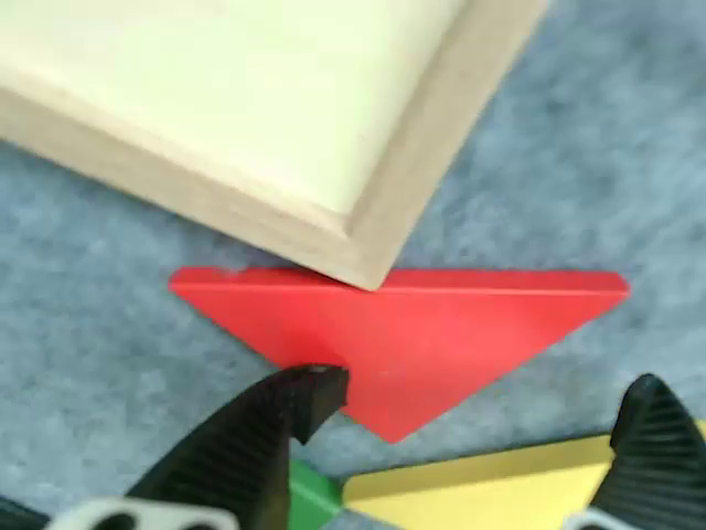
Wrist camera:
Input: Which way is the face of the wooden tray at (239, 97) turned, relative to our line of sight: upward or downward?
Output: down
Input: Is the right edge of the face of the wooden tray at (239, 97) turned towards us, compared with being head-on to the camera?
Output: yes
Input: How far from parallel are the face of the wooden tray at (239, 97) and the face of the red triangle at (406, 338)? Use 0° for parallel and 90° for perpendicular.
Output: 3 deg
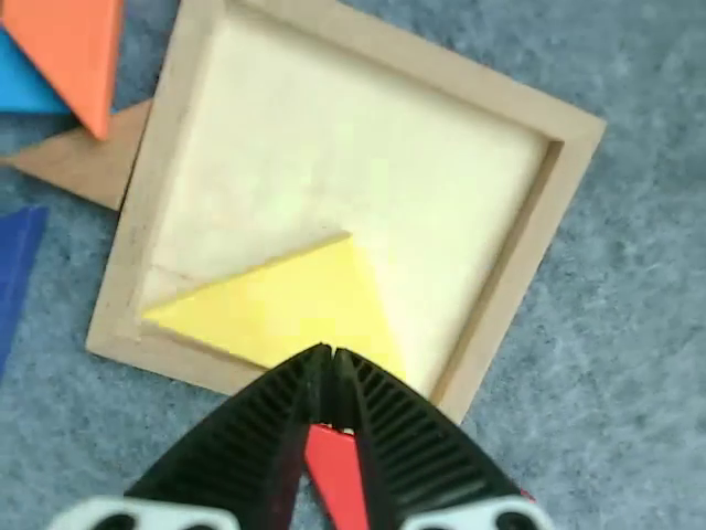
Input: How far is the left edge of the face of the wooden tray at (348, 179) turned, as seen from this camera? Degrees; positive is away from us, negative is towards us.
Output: -2
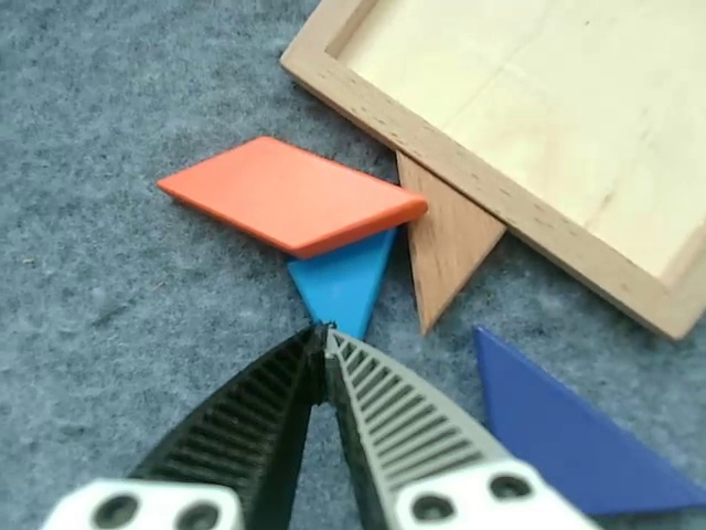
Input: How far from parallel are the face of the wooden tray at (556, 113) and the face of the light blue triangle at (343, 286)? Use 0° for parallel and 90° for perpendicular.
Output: 4 deg
